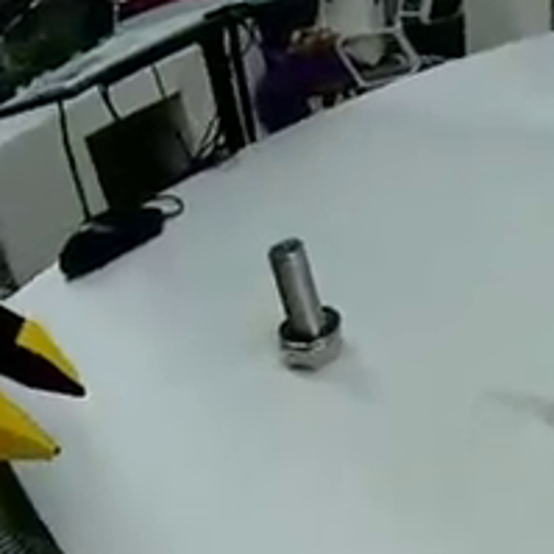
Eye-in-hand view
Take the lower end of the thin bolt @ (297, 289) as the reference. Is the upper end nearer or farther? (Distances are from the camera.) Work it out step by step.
Ends: upper (283, 240); lower (312, 339)
Axis, lower to upper (right, down, forward): [-0.28, -0.85, -0.44]
Result: nearer

